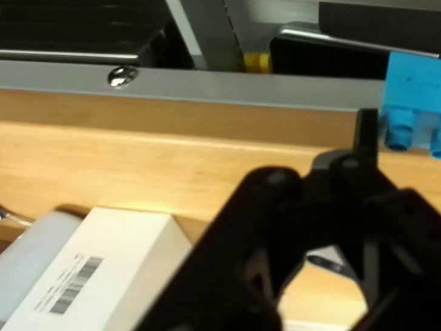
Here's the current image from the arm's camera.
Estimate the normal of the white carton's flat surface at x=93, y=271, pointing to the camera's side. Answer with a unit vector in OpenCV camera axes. x=-0.32, y=-0.65, z=-0.69
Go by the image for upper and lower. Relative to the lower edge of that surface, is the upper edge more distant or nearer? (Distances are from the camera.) more distant
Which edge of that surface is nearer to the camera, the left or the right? right
